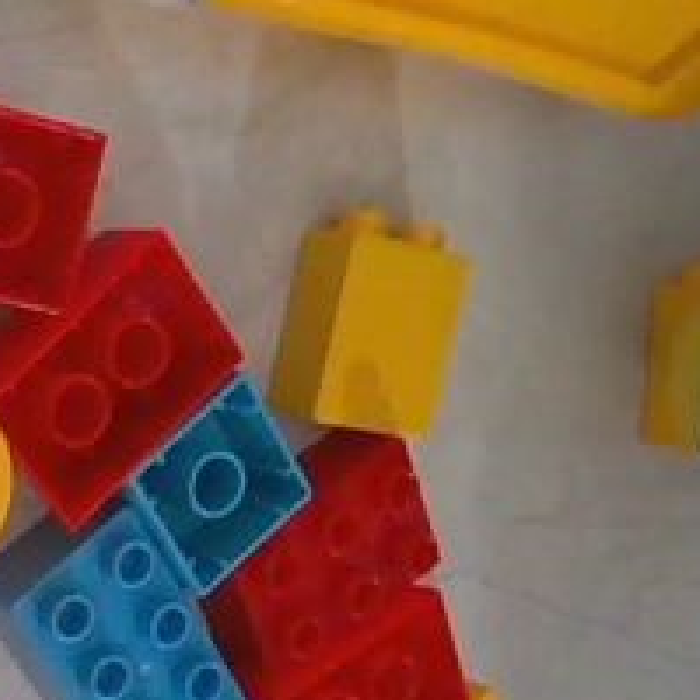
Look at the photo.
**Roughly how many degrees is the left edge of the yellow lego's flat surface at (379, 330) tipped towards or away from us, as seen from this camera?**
towards by 41 degrees

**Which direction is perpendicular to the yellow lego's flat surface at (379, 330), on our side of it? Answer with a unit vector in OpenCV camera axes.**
(0.65, 0.08, -0.76)

